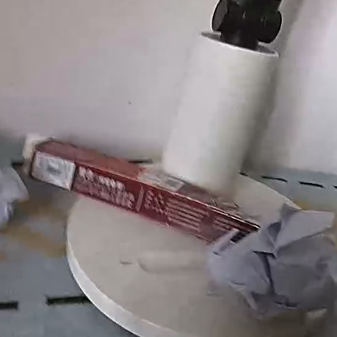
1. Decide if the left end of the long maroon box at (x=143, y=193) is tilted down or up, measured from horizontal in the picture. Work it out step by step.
Ends: left (x=31, y=155); right (x=255, y=237)
Result: Up
